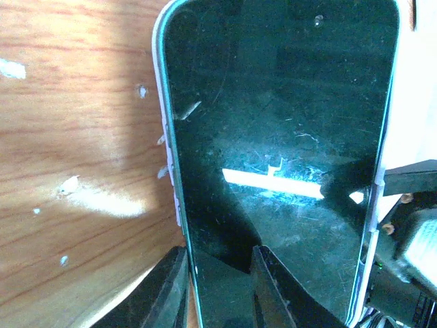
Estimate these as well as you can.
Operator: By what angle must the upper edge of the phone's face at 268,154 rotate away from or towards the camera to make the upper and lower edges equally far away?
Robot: turn it away from the camera by 15°
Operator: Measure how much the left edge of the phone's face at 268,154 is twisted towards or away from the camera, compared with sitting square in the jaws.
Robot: towards the camera by 7°
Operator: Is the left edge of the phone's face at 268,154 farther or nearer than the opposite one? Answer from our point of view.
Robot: nearer
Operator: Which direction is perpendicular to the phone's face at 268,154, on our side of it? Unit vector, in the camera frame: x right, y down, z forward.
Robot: x=0.12, y=0.29, z=-0.95
